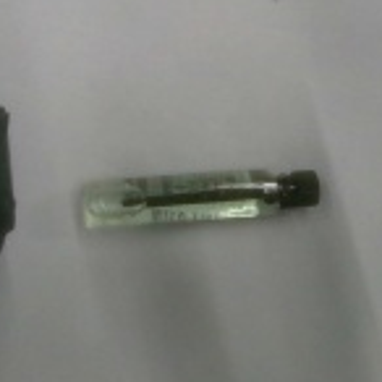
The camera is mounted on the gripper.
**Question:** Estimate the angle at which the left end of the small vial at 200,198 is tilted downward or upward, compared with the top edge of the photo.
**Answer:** Downward by 4 degrees.

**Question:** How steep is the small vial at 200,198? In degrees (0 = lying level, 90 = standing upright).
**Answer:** 2 degrees.

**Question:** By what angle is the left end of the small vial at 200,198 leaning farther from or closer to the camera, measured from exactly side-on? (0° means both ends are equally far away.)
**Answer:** Closer to the camera by 4 degrees.

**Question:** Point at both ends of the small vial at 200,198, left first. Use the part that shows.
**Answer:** 83,205 and 319,190

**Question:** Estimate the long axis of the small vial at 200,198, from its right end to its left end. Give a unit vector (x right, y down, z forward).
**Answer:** x=-1.00, y=0.06, z=-0.05

